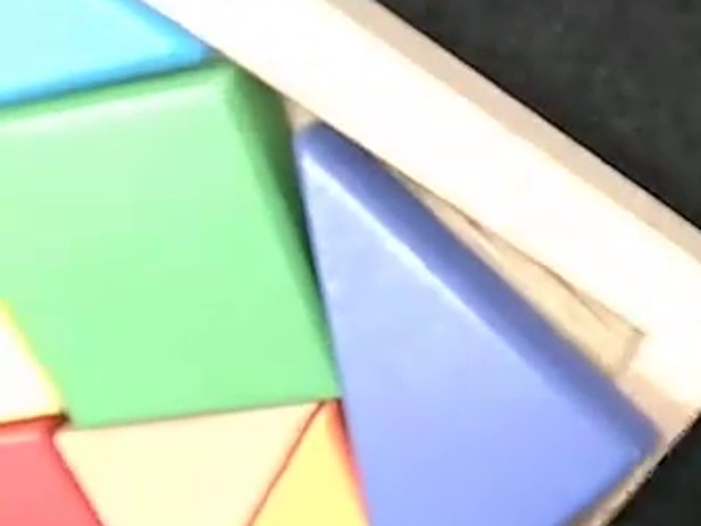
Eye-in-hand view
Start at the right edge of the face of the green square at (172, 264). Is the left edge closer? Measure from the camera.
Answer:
no
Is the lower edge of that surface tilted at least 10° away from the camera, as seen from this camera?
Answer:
yes
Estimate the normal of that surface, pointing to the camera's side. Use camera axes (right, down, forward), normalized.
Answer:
(-0.32, 0.36, -0.87)
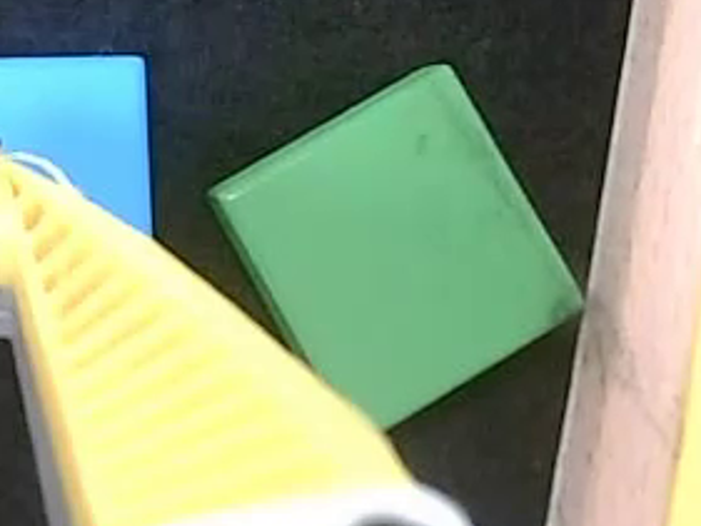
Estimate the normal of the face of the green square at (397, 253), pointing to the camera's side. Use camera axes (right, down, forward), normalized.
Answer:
(0.33, 0.08, -0.94)
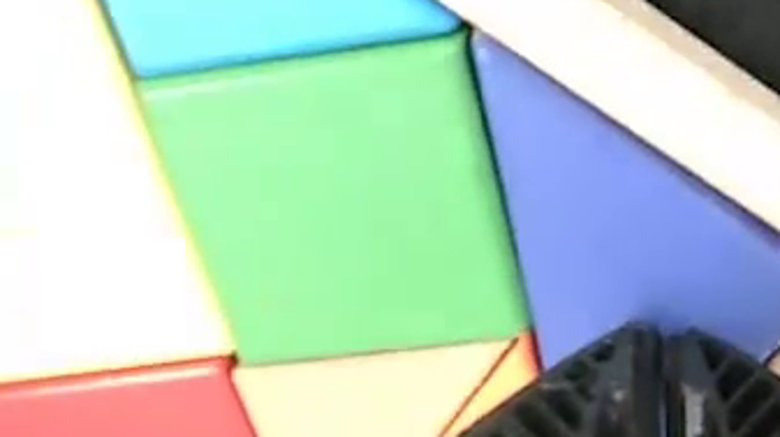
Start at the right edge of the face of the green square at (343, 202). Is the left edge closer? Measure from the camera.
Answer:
no
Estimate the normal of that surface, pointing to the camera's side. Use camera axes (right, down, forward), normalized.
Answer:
(-0.30, 0.42, -0.86)
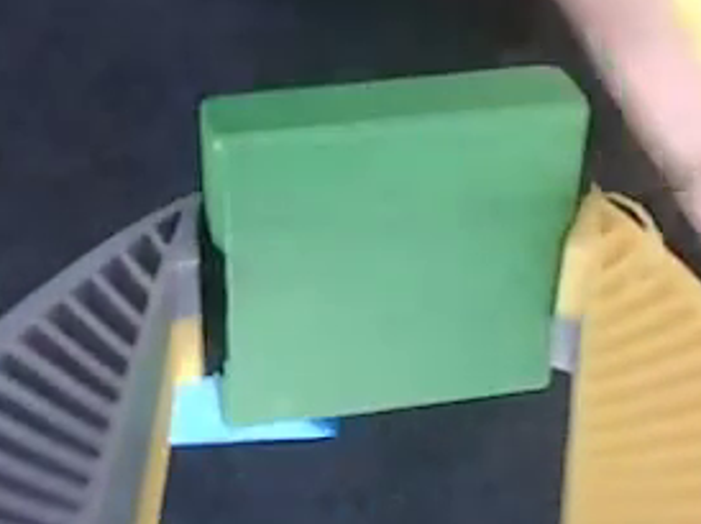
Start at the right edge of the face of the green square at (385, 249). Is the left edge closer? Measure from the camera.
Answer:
yes
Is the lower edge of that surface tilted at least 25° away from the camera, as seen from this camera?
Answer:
yes
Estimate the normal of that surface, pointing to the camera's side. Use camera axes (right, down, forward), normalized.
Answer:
(0.16, 0.61, -0.78)
